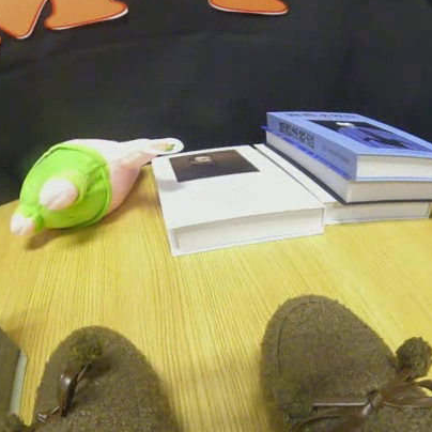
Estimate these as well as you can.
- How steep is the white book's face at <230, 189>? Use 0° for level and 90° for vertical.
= 1°
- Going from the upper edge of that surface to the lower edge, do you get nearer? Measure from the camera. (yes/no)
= yes
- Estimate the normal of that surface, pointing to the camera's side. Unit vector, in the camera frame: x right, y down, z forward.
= x=-0.09, y=-0.87, z=-0.49
